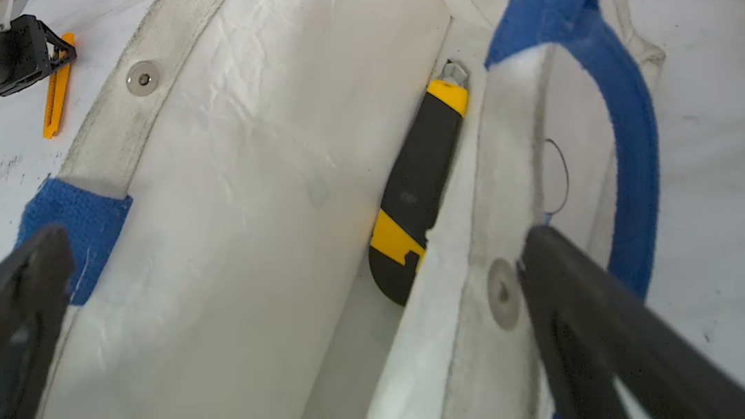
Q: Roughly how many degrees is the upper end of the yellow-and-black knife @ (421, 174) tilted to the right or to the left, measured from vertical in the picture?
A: 19 degrees right
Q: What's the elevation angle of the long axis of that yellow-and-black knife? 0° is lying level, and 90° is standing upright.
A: 0 degrees
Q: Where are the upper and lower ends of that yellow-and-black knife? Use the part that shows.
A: (458, 66) and (380, 294)
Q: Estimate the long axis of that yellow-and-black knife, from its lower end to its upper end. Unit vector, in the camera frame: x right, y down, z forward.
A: [0.41, -0.91, 0.03]
